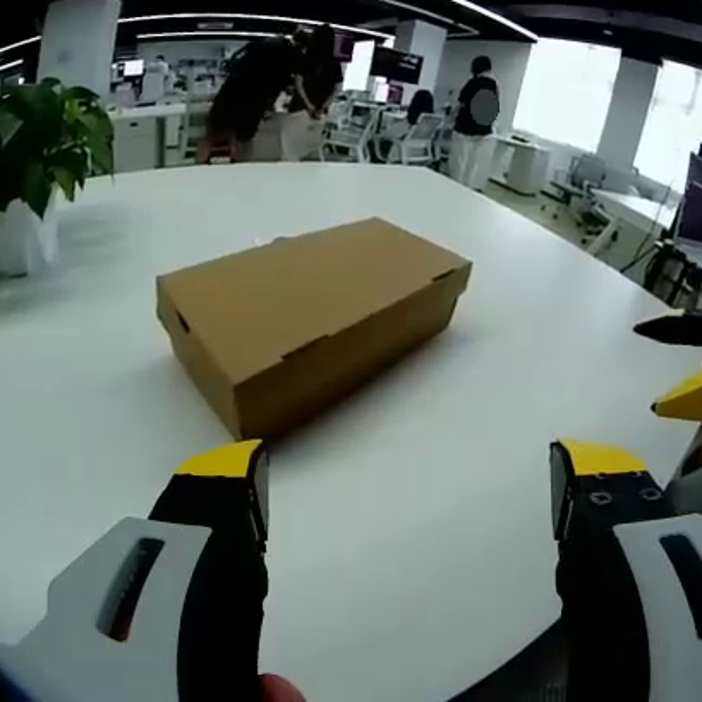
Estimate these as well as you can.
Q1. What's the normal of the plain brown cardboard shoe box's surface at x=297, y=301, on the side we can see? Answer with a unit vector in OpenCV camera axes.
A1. x=0.09, y=-0.74, z=-0.66

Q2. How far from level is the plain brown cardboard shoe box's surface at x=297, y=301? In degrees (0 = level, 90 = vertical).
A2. 0 degrees

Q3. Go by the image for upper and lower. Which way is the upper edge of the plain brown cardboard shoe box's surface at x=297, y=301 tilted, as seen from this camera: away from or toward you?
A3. away from me

